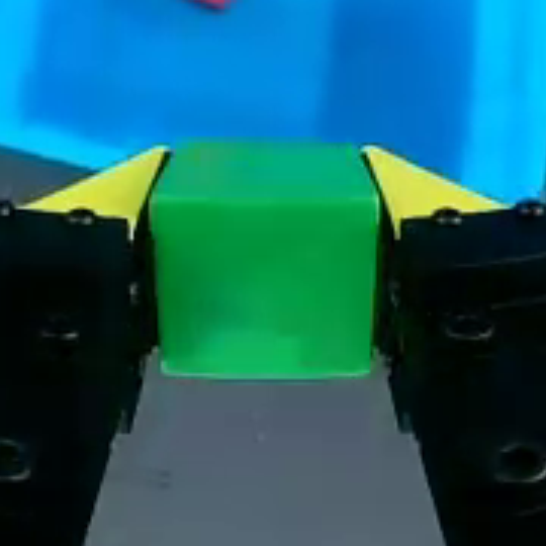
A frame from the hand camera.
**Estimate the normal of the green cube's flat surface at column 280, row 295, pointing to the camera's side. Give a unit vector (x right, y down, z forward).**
(0.01, 0.26, -0.97)

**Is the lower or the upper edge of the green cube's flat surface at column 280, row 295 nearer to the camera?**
The upper edge

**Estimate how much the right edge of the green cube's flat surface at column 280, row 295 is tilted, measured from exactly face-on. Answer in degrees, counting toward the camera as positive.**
-1

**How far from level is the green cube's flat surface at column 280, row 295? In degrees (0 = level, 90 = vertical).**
6 degrees

